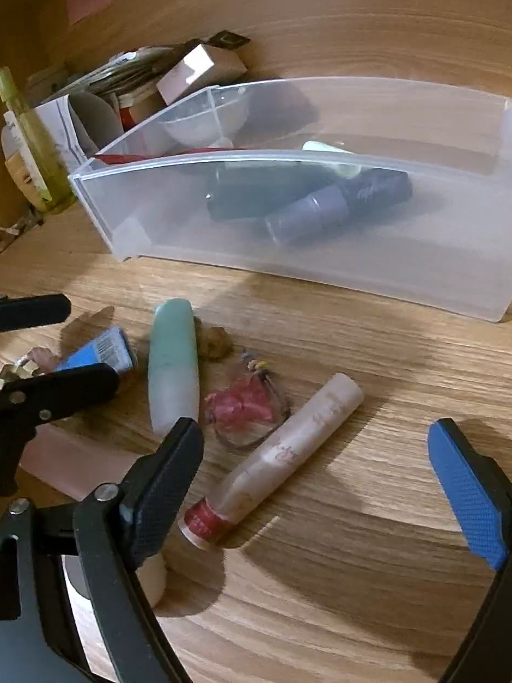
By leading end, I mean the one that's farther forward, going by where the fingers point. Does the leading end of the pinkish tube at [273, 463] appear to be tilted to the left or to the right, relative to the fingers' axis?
Right
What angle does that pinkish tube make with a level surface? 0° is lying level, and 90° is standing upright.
1 deg
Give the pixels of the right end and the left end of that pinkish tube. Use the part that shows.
[355, 381] and [188, 540]
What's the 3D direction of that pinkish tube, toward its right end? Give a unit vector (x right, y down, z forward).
x=0.74, y=-0.63, z=0.23
